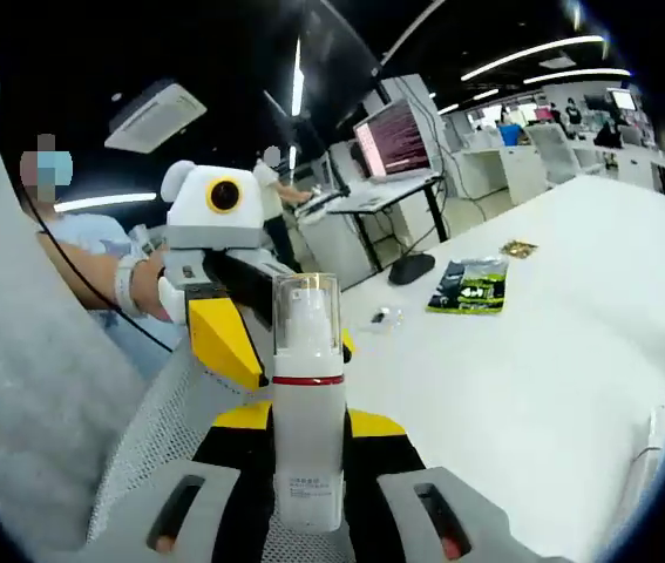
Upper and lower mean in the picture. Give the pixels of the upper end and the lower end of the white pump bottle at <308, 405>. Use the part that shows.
<306, 273> and <310, 533>

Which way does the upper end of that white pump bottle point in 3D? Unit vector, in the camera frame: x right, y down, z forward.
x=-0.03, y=-0.99, z=0.17

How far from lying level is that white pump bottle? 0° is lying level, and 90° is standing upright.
52 deg

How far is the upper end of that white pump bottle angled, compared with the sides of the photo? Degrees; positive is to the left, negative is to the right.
1

